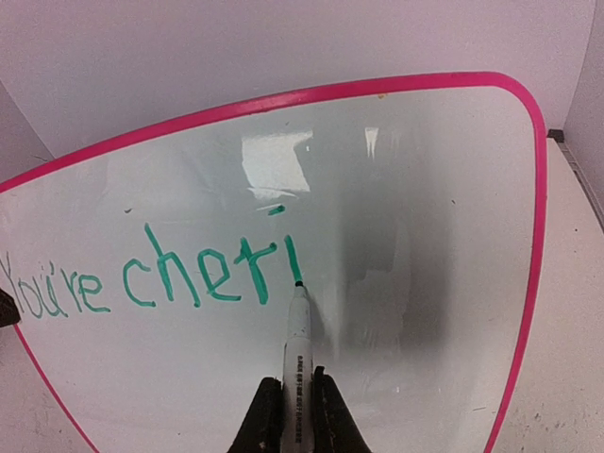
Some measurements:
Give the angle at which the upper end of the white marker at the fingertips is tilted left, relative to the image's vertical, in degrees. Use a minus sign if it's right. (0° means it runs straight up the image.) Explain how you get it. Ends: upper (300, 282); lower (297, 452)
Result: -1
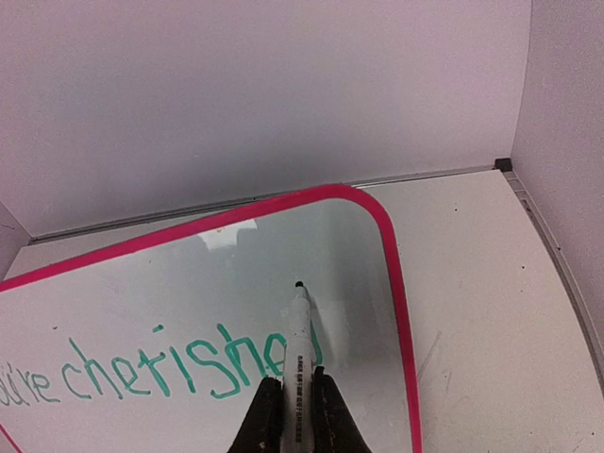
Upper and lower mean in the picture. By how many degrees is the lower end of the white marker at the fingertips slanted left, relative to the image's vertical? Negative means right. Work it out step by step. Ends: lower (296, 452); upper (300, 282)
Result: 1
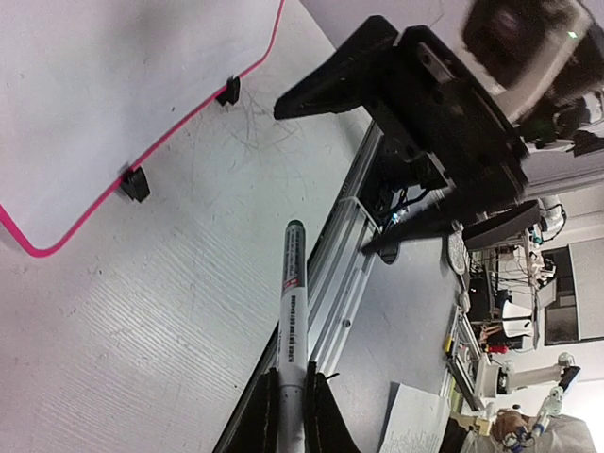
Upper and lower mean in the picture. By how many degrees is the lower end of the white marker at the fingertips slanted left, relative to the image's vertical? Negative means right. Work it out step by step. Ends: lower (289, 452); upper (298, 220)
Result: 2
